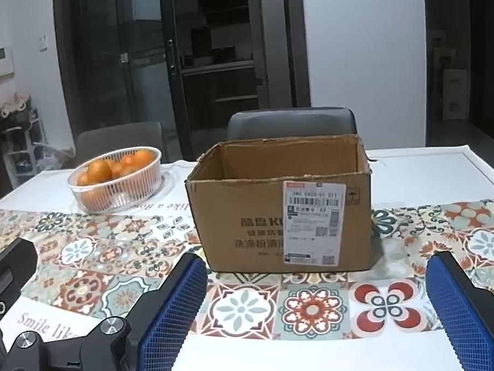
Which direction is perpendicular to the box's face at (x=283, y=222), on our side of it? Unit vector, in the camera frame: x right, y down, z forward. x=-0.22, y=0.46, z=-0.86
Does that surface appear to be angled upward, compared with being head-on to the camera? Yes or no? no
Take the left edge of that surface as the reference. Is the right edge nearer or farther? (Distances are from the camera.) nearer
